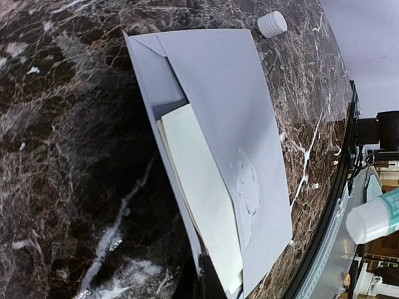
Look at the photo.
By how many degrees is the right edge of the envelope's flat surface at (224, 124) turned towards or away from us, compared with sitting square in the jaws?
40° away
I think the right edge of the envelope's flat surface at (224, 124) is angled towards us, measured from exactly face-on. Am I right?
no
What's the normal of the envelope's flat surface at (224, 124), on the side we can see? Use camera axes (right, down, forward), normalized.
(0.65, -0.05, -0.76)
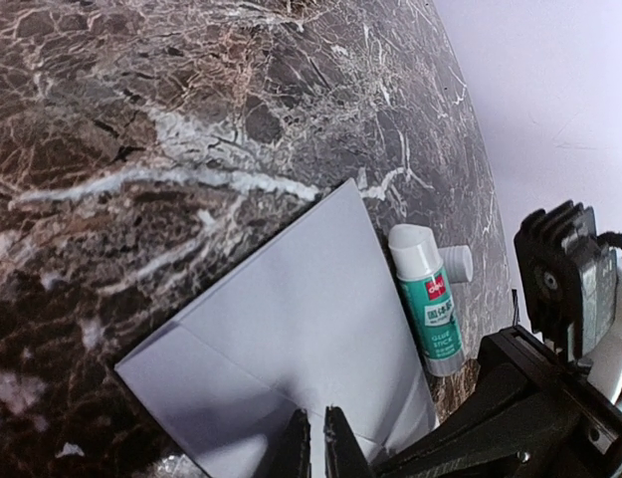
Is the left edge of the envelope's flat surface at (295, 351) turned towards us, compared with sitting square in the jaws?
yes
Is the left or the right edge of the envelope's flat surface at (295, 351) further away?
right
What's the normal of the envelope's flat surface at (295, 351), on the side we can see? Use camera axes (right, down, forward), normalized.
(0.76, -0.14, -0.63)
